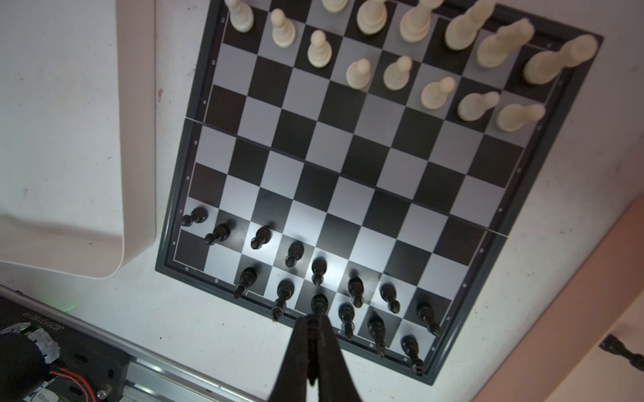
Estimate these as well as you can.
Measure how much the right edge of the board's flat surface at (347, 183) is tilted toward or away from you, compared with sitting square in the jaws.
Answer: toward by 7°
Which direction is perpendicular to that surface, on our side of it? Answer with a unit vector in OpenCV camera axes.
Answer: [-0.07, 0.16, -0.99]
